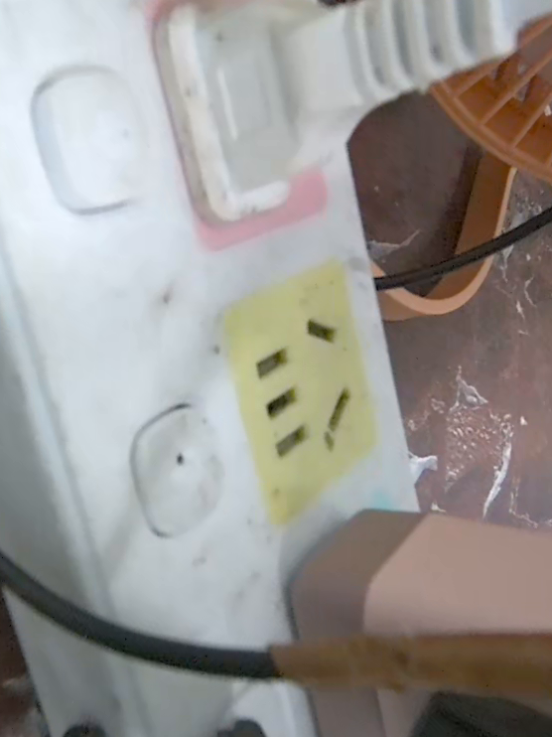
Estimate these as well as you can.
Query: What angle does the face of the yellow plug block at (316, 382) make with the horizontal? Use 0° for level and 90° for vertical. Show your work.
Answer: Normal (right, down, forward): x=0.77, y=-0.04, z=-0.64
Up: x=0.78, y=-0.04, z=-0.62
Result: 1 degree
